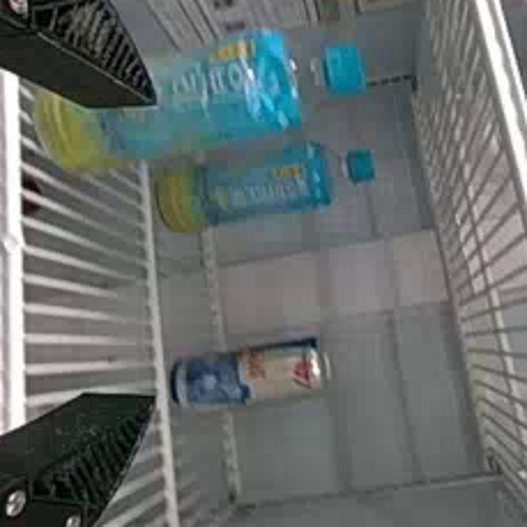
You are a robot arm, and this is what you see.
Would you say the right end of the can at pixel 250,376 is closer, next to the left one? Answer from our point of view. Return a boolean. true
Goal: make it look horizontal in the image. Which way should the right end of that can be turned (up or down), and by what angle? turn it 10° down
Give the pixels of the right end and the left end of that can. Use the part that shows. 325,362 and 171,391
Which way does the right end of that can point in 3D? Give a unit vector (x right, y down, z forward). x=0.96, y=-0.19, z=-0.22
